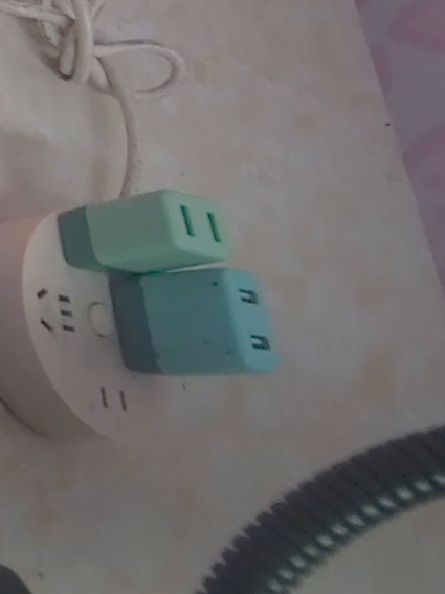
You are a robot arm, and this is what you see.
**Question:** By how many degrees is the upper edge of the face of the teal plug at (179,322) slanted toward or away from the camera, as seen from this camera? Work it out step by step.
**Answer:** Normal (right, down, forward): (-0.45, -0.04, -0.89)
Result: 1 degree away.

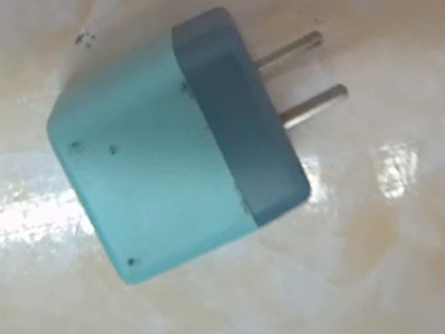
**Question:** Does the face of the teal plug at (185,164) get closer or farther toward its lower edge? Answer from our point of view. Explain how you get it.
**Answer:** Normal (right, down, forward): (0.07, 0.37, -0.92)
Result: Farther.

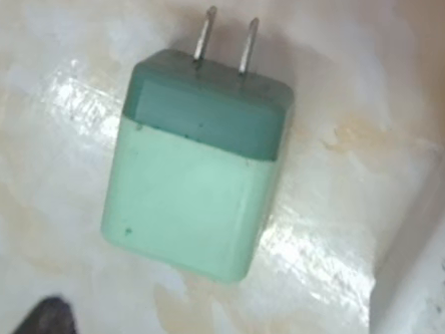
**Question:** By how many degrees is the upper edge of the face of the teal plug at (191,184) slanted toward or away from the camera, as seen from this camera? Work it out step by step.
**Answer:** Normal (right, down, forward): (-0.22, 0.34, -0.92)
Result: 21 degrees toward.

